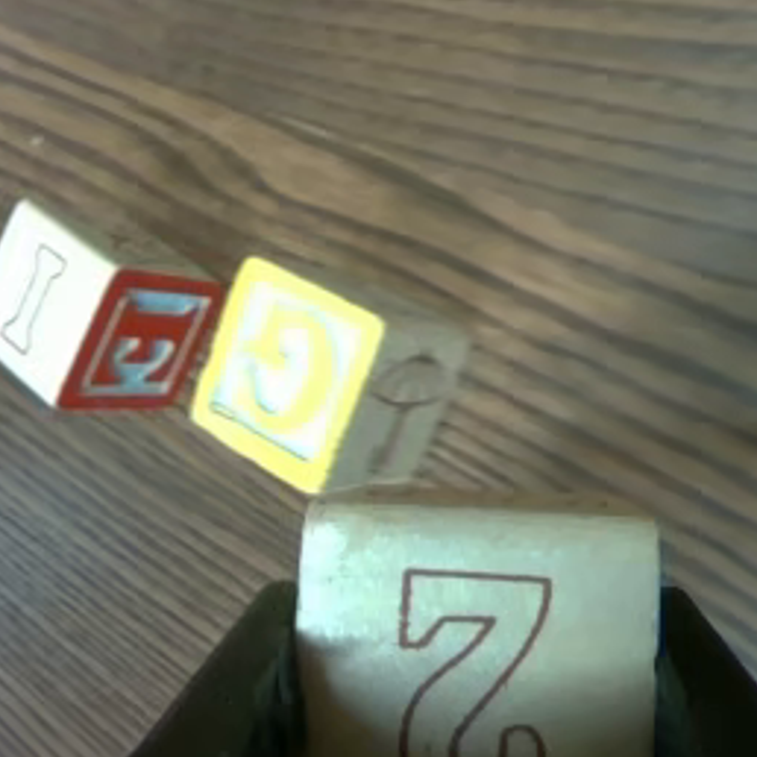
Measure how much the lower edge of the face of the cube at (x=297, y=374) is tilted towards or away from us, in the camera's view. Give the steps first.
Normal (right, down, forward): x=-0.52, y=-0.02, z=-0.85
Result: towards us by 2 deg
